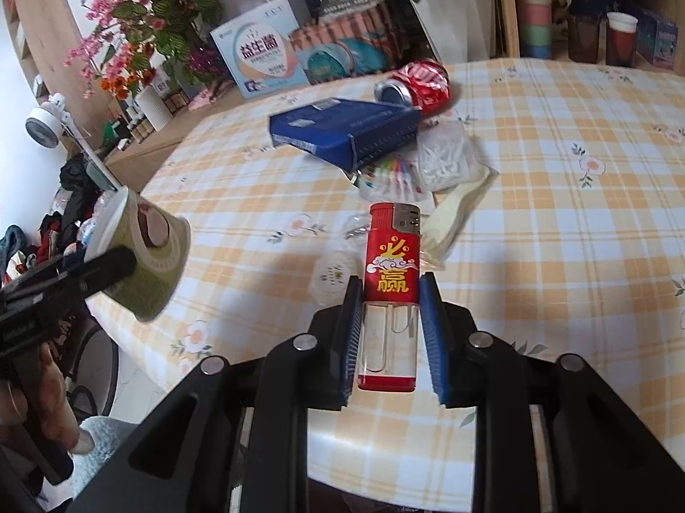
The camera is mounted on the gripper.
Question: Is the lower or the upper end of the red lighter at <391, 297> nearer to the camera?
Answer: Lower.

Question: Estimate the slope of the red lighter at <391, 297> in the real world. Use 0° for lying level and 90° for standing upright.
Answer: 11 deg.

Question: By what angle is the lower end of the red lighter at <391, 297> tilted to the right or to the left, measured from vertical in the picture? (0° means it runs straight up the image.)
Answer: Left by 4 deg.

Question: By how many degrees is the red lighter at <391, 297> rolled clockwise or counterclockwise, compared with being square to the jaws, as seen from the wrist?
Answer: CW by 5 deg.

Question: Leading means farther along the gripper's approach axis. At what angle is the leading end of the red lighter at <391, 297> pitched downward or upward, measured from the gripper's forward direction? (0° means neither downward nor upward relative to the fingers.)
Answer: Up by 46 deg.

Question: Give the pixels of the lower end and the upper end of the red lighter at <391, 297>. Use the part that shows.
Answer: <384, 391> and <397, 203>

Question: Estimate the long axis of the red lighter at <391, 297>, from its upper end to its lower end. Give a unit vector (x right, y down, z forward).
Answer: (-0.14, 0.93, -0.34)

